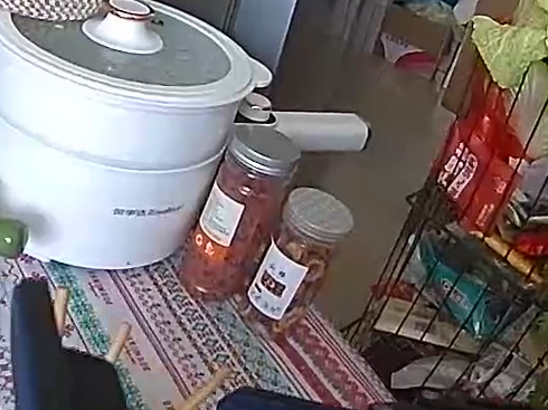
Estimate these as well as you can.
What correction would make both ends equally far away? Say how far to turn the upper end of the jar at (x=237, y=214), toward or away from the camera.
Turn it away from the camera by 28 degrees
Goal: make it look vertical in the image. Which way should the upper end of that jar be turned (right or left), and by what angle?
Turn it left by 22 degrees
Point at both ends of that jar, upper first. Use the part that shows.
(x=270, y=126) and (x=200, y=300)
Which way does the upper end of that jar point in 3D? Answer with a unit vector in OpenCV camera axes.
(0.35, -0.83, -0.43)
